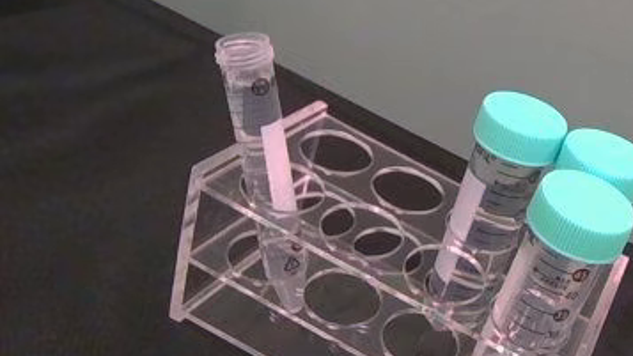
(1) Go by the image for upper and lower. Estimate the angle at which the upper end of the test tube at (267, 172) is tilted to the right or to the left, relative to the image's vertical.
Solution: Left by 10°
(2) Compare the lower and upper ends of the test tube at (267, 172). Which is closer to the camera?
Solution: Upper
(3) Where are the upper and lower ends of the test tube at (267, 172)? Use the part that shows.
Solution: (242, 33) and (293, 312)
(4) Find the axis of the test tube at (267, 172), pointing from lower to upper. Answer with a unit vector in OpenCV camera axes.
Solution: (-0.13, -0.84, -0.52)
